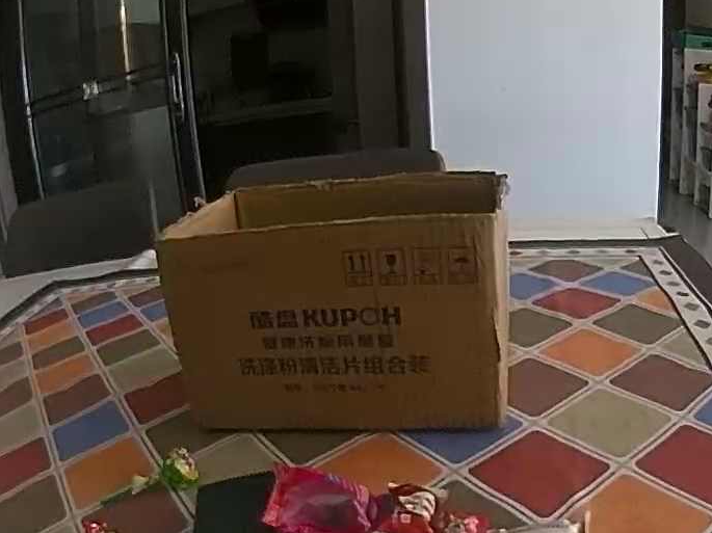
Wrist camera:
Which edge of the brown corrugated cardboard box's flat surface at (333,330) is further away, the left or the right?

the left edge

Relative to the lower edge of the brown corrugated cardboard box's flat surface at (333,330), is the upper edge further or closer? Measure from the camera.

closer

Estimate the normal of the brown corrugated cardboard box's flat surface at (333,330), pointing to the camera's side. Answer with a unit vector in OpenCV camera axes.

(-0.24, 0.34, -0.91)

